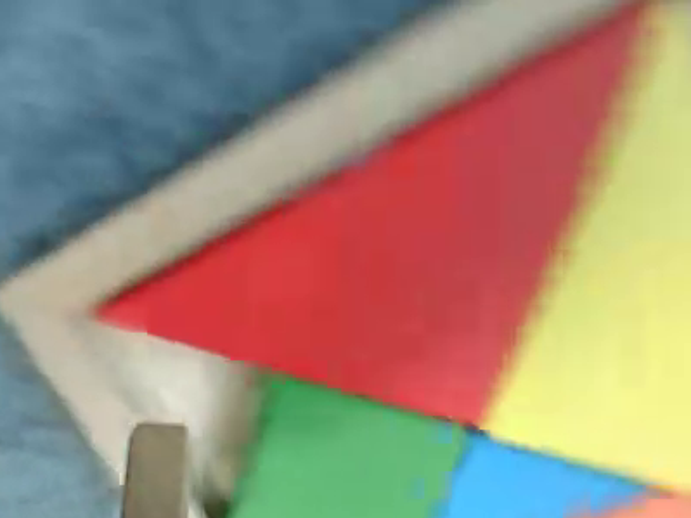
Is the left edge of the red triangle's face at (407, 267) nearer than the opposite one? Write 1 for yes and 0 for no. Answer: 1
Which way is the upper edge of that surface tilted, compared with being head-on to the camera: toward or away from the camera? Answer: toward
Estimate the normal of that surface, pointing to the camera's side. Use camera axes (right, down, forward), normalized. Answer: [0.14, 0.21, -0.97]
